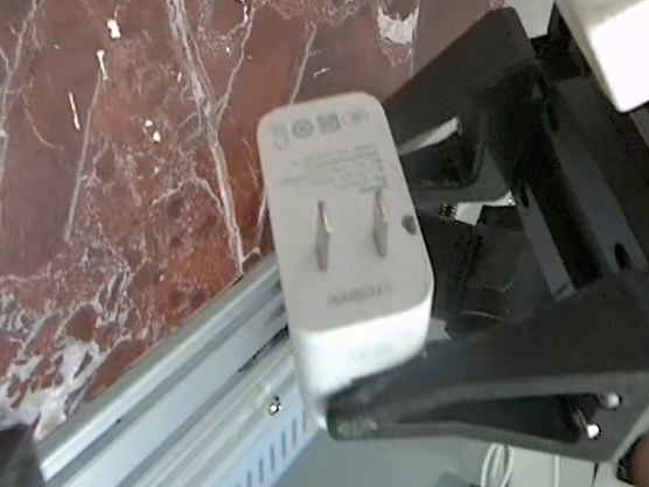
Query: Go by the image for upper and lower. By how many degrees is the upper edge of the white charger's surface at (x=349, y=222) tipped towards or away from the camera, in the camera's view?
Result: Away from the camera by 29°.
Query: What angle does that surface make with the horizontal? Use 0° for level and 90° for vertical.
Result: 74°.
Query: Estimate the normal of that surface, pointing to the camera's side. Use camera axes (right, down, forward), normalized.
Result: x=-0.05, y=-0.46, z=-0.88
